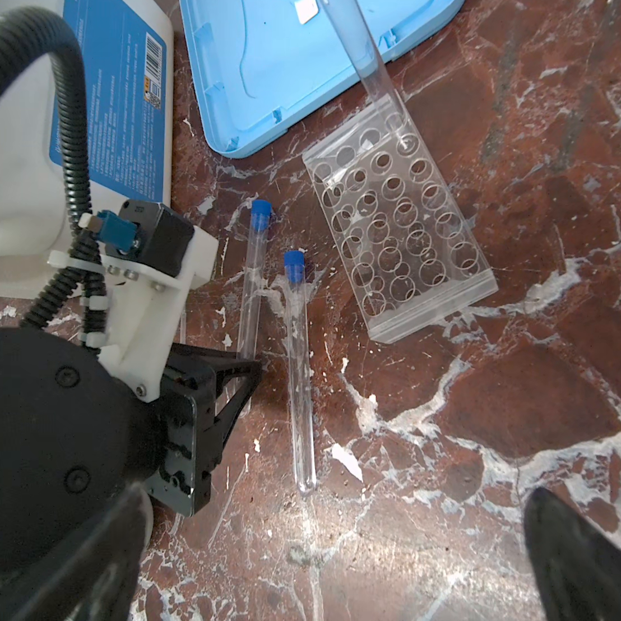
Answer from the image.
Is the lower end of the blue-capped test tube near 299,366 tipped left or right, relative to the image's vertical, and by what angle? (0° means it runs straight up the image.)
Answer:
3 deg right.
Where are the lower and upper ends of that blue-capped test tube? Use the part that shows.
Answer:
305,495 and 293,250
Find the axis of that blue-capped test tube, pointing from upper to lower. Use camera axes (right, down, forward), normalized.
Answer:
[0.06, 0.98, -0.18]
